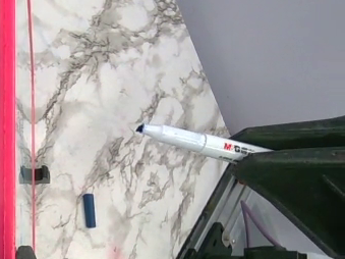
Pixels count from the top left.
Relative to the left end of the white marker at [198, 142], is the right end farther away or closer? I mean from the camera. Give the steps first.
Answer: Ends: right [267, 158]; left [137, 128]
Axis, left to right (right, down, forward): (0.90, 0.25, 0.36)
Result: Farther away.
